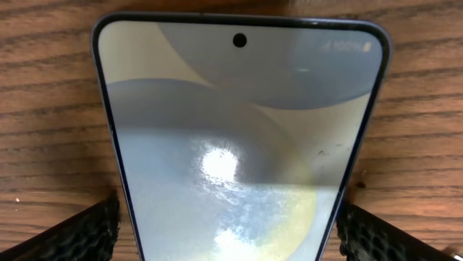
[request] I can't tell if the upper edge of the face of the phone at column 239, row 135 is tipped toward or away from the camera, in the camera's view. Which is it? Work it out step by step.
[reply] Normal (right, down, forward): (0.00, 0.46, -0.89)
Result: toward
